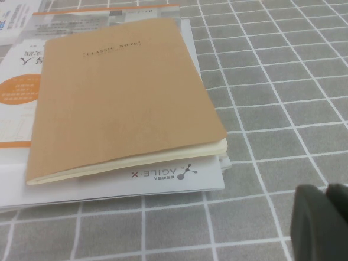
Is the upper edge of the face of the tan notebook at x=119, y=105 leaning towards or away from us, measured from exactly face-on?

away from us

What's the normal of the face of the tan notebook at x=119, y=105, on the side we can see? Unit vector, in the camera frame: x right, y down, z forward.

x=-0.12, y=-0.74, z=-0.67

